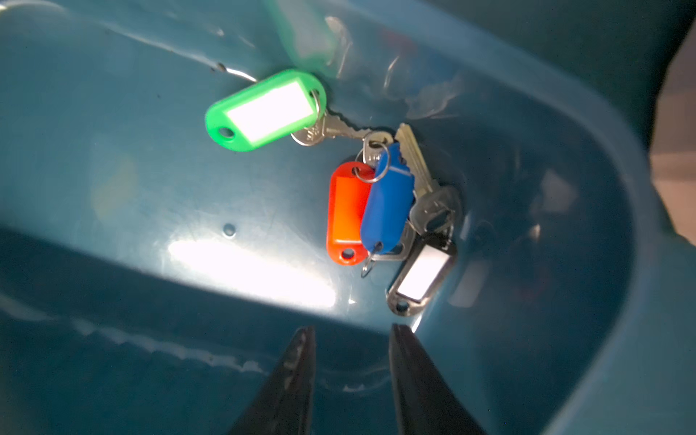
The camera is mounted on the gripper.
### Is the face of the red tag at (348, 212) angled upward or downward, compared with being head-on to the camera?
downward

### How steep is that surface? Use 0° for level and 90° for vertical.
2 degrees

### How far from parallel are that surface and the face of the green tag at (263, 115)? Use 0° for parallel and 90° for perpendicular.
13 degrees

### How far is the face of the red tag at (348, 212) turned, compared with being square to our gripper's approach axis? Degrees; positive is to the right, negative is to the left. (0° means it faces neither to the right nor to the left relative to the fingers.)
5

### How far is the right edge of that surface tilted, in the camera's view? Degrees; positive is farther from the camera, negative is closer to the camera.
5

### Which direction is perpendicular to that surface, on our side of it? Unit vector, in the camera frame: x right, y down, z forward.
(0.09, 0.26, -0.96)

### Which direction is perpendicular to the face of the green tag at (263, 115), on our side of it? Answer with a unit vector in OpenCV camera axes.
(0.07, 0.47, -0.88)

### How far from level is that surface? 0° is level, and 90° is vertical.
11 degrees

